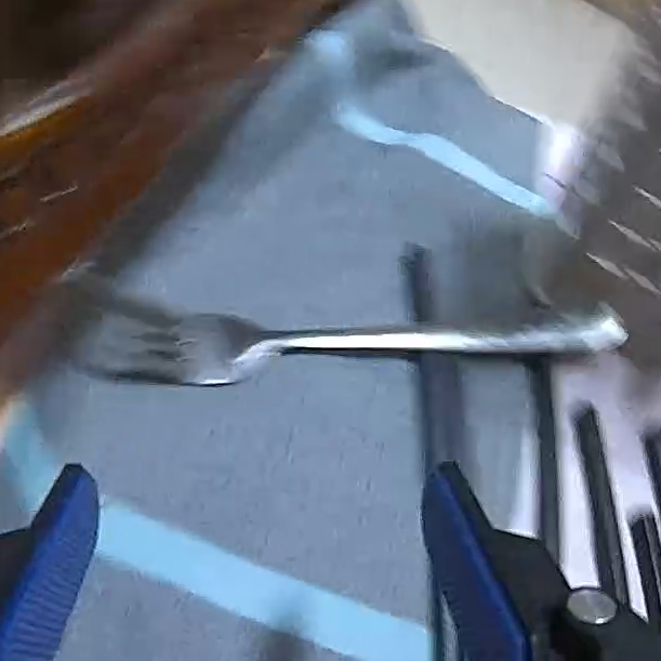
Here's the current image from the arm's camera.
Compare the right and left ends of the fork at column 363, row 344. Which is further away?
the right end
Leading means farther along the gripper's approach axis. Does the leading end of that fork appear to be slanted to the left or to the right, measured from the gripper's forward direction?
right
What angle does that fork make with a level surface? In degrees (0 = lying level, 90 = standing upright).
1 degree
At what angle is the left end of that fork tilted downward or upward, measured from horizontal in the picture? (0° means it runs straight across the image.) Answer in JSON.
{"direction": "down", "degrees": 2}
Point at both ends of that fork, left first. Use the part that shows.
column 98, row 351 and column 625, row 333
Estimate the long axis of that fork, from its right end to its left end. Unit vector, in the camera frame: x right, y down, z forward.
x=-0.93, y=0.02, z=-0.38
